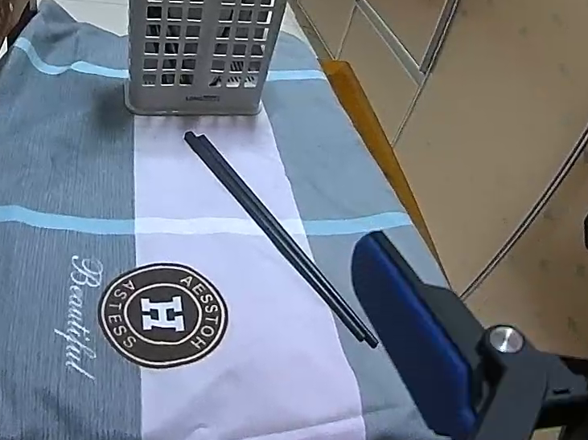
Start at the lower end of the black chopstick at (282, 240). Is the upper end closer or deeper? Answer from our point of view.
deeper
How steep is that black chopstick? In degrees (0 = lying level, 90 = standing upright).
0 deg
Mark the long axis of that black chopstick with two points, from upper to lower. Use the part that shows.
(188, 130) and (375, 347)
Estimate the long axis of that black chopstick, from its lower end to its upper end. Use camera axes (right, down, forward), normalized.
x=-0.62, y=-0.68, z=0.40
